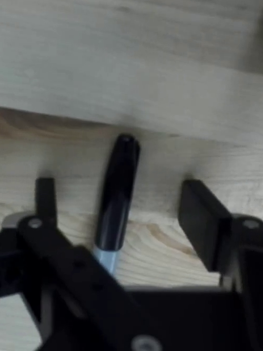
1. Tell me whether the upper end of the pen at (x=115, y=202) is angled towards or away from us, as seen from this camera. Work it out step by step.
Ends: upper (x=128, y=134); lower (x=101, y=271)
Axis, lower to upper (right, down, forward): [0.19, -0.94, -0.29]
Result: towards us
